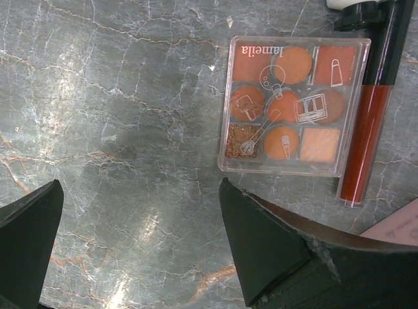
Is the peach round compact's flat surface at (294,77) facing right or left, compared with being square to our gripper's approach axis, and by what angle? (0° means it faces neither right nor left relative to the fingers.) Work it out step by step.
Normal (right, down, forward): (0.19, 0.32, -0.93)
Fingers: (-0.14, -0.77, 0.62)
Result: 2 degrees left
